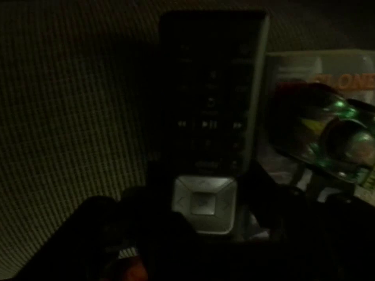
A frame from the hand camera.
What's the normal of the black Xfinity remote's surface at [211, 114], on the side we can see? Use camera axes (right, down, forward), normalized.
(0.01, 0.21, -0.98)
